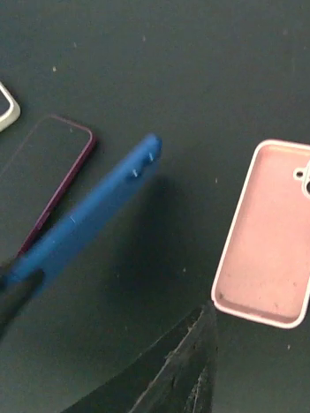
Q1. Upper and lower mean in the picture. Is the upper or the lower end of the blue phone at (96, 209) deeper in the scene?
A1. the upper end

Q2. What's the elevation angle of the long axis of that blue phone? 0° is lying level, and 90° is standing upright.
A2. 17 deg

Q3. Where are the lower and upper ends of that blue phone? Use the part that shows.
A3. (17, 291) and (162, 140)

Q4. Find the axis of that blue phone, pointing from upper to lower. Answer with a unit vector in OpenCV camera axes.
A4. (-0.59, 0.73, -0.35)

